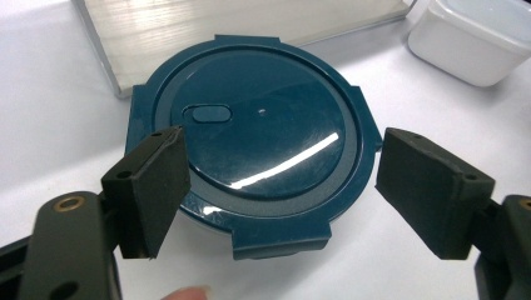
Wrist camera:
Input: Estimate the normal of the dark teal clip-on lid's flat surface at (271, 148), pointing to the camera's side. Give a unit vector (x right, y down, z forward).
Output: (0.17, -0.49, -0.85)
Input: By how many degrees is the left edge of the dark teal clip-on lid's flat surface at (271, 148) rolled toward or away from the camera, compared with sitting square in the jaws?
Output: 10° toward
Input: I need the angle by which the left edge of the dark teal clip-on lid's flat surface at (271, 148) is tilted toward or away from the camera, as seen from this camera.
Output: 13° toward
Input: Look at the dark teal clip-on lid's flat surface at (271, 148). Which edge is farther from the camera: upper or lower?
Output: Upper
